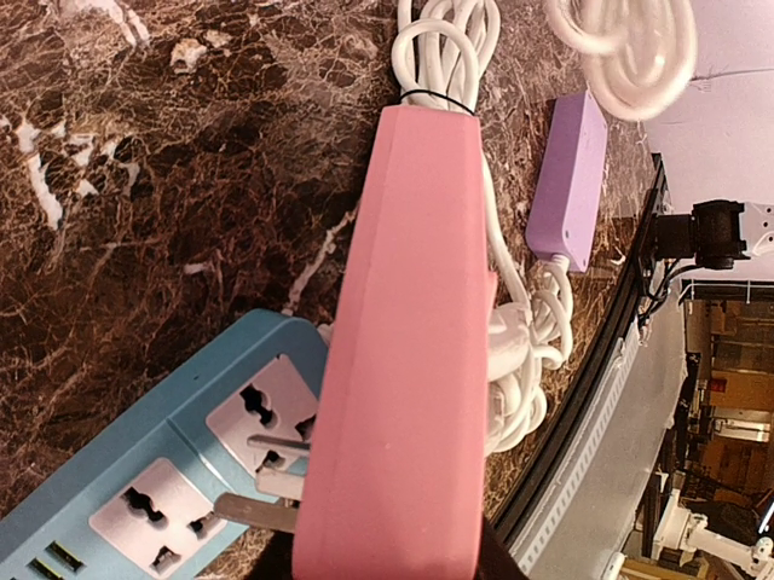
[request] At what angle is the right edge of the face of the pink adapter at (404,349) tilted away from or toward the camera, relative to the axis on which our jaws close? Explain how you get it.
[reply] Normal (right, down, forward): [-0.01, -0.54, -0.84]
Line between the fingertips: [1.00, -0.02, 0.01]
Result: toward by 1 degree
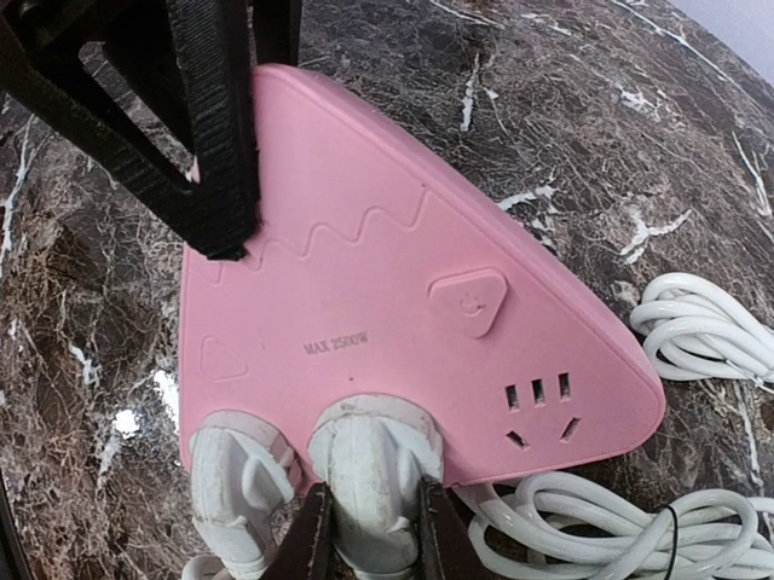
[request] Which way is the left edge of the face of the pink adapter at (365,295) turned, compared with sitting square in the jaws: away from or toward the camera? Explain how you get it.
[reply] Normal (right, down, forward): [-0.14, 0.36, -0.92]
Line between the fingertips: [1.00, -0.01, 0.02]
Result: away
